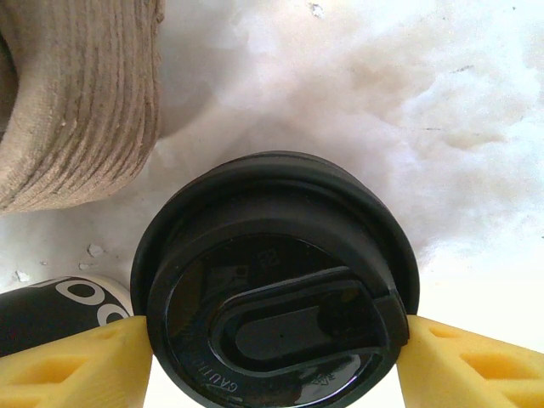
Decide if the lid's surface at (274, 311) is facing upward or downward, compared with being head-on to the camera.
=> Downward.
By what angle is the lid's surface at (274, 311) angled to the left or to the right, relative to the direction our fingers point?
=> To the left by 3 degrees.
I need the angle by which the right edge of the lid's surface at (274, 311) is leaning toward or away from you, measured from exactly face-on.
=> Toward me by 3 degrees.
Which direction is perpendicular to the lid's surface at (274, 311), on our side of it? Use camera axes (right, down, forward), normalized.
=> [-0.05, 0.28, -0.96]
